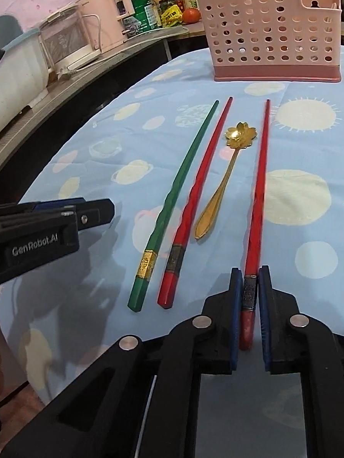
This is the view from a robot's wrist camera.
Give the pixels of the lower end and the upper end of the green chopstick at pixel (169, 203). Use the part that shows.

(133, 311) and (217, 100)

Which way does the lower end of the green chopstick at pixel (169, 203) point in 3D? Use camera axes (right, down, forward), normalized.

[-0.29, 0.83, -0.47]

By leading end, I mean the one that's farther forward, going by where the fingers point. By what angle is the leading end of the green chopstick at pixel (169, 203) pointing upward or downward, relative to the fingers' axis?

39 deg up

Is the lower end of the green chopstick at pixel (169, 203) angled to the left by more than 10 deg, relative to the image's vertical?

yes

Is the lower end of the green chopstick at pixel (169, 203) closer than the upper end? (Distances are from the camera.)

yes

